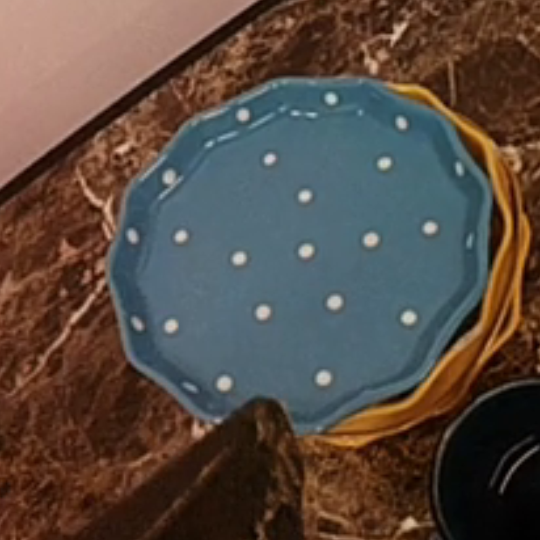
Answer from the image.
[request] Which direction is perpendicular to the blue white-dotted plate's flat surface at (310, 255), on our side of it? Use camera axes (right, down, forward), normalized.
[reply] x=-0.31, y=-0.47, z=-0.82
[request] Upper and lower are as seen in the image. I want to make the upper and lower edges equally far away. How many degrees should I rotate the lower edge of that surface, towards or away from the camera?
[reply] turn it 30° away from the camera
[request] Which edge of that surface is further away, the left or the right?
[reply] left
